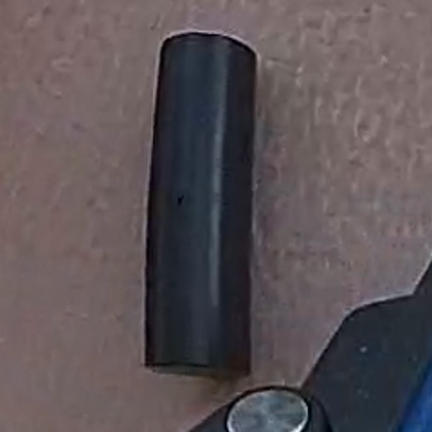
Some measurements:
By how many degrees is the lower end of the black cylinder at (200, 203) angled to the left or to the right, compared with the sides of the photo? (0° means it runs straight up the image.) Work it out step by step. Ends: lower (200, 374); upper (210, 33)
Result: 2° left
